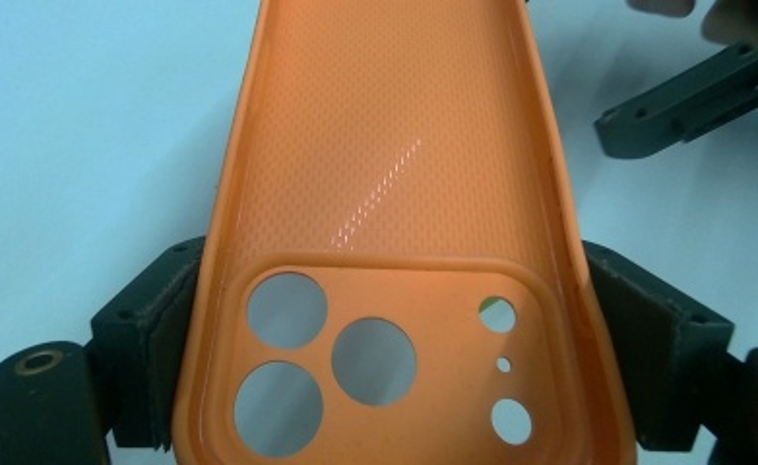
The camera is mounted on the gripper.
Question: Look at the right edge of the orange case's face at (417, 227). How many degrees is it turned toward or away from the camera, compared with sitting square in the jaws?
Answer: 0 deg.

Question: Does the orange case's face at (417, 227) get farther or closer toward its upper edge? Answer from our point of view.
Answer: Farther.

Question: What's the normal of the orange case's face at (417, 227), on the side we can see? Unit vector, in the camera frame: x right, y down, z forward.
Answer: [0.07, -0.47, -0.88]

